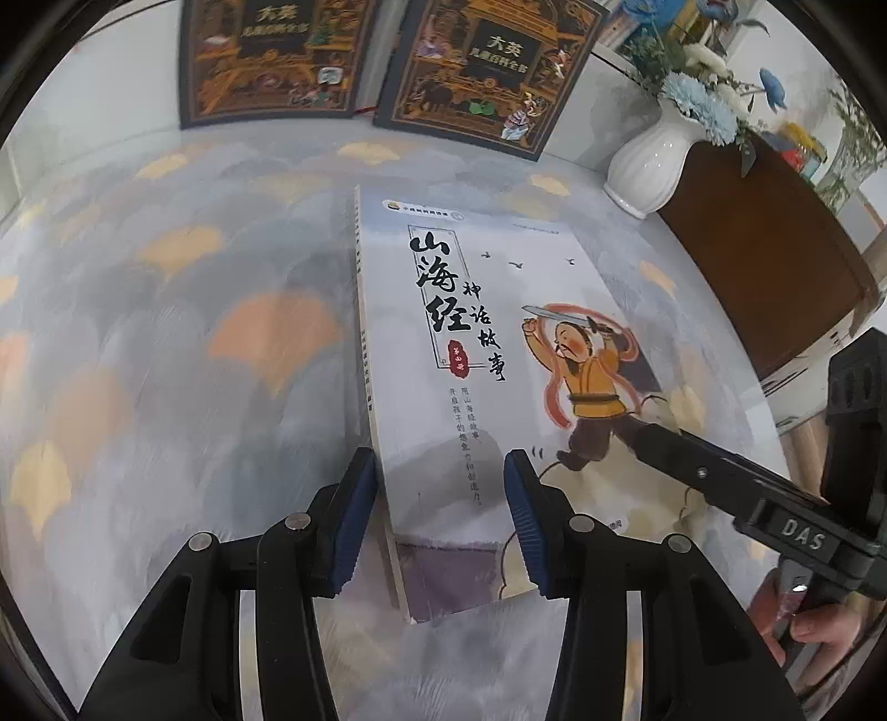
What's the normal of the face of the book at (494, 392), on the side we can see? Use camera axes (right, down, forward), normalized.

[0.28, -0.50, -0.82]

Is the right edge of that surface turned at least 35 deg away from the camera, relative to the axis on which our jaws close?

No.

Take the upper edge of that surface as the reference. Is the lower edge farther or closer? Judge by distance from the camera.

Closer.

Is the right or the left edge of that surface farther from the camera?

Right.

